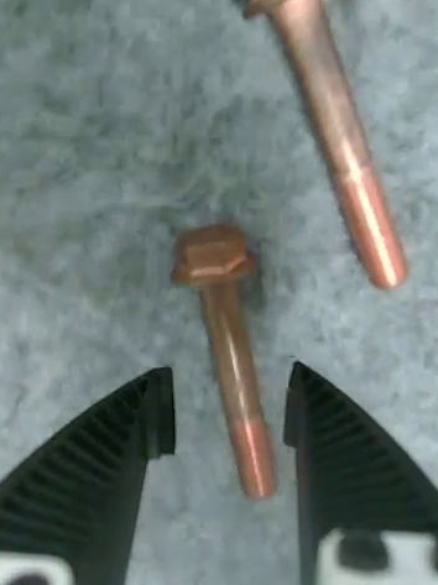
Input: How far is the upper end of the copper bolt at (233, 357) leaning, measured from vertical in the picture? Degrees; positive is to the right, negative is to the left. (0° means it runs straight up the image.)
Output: -11
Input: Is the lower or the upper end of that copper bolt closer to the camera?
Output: Upper.
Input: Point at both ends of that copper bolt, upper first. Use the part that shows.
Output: (207, 225) and (261, 498)
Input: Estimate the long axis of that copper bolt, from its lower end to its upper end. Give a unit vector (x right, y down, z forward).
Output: x=-0.18, y=-0.91, z=-0.37
